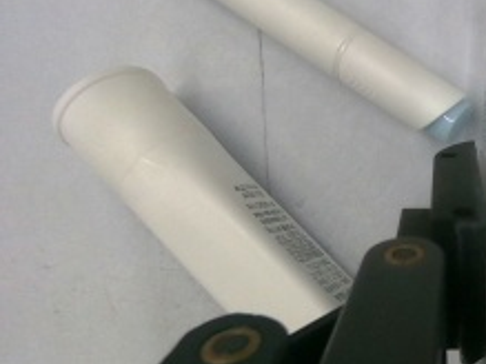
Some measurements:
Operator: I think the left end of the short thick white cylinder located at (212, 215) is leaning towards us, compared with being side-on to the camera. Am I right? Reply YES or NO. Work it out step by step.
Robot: Ends: left (79, 82); right (320, 322)
Axis, right to left (right, down, forward): x=-0.62, y=-0.67, z=0.41
Result: NO
